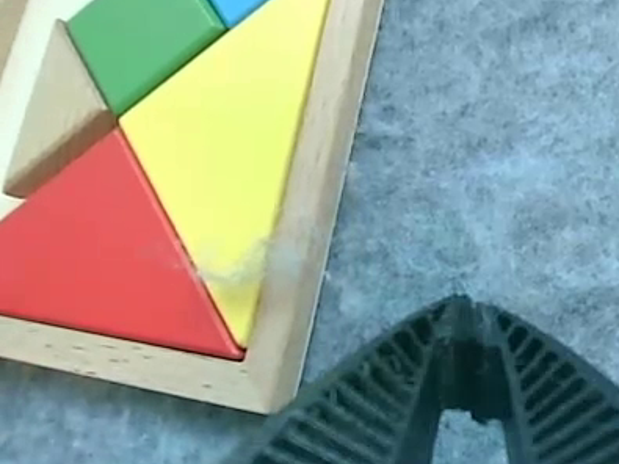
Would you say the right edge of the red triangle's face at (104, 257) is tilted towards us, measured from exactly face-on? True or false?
true
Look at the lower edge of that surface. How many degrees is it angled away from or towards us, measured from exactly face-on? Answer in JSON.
{"direction": "towards", "degrees": 13}
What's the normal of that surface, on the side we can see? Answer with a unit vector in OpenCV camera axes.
(-0.48, -0.19, -0.85)
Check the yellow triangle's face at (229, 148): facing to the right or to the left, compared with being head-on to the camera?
left
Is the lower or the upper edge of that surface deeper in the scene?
upper
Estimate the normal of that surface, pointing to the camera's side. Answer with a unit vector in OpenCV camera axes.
(-0.46, -0.20, -0.86)
